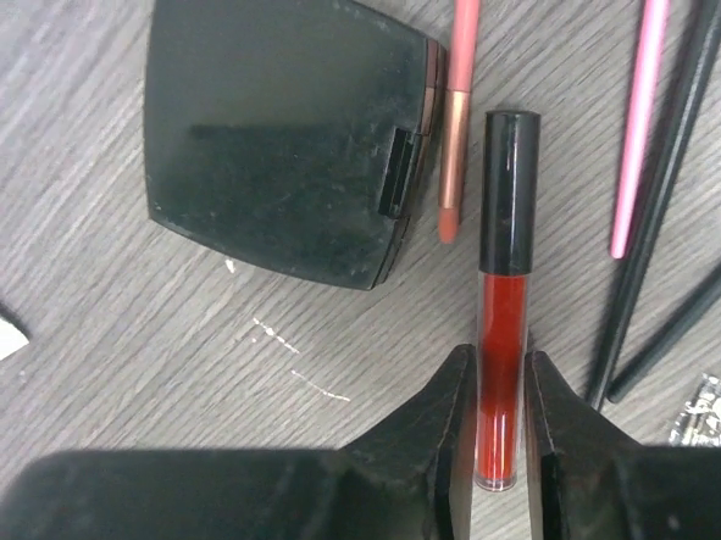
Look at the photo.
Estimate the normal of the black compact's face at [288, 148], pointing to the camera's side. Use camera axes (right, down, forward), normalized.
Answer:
[-0.35, 0.25, -0.90]
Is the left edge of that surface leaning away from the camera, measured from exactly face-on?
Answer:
Yep
